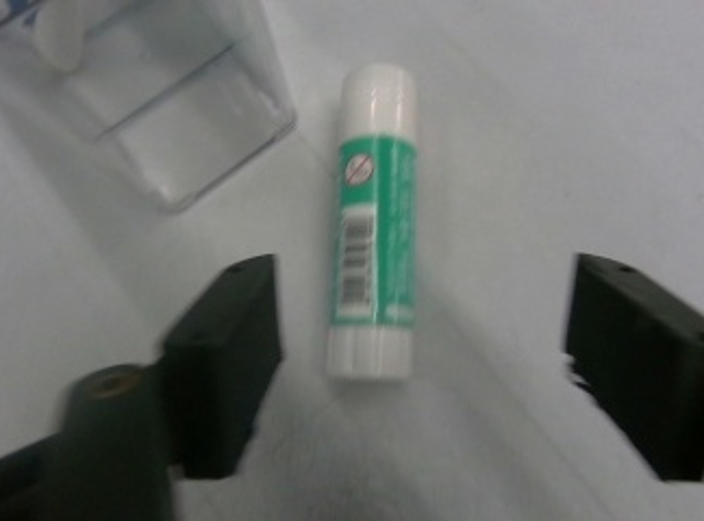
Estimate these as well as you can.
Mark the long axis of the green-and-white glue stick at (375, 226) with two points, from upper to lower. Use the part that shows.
(379, 66) and (372, 379)
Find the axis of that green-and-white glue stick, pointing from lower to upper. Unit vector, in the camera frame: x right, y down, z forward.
[0.03, -0.99, 0.16]
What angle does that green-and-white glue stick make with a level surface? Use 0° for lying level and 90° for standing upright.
4°
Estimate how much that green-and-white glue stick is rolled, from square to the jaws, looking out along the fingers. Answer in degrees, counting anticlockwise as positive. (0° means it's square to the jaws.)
-1
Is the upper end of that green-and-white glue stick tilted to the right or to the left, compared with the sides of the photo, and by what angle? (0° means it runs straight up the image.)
1° right
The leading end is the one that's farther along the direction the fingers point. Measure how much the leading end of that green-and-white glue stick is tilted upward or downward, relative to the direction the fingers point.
63° up
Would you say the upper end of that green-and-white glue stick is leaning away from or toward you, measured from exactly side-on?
away
